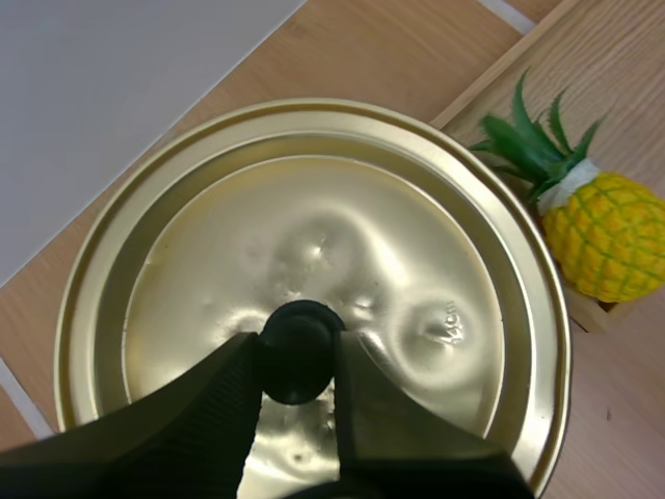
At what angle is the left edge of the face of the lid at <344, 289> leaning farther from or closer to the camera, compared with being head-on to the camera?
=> 3 degrees farther from the camera
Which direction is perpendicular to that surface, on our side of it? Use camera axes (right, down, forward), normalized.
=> x=-0.08, y=-0.02, z=-1.00
